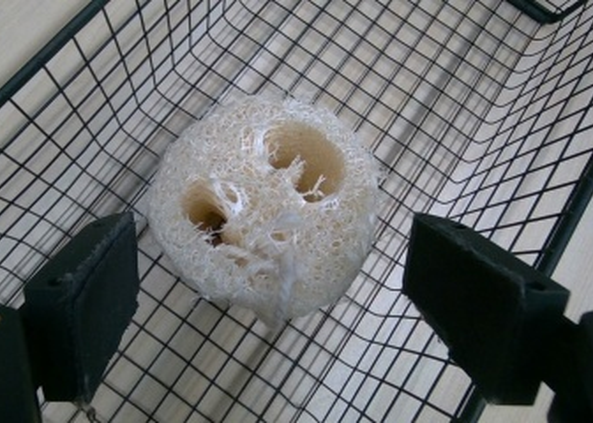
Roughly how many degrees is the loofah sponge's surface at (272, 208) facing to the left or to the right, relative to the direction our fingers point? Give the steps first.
Normal (right, down, forward): [0.13, -0.38, -0.92]
Fingers: [-0.14, -0.30, 0.94]
Result: 0°

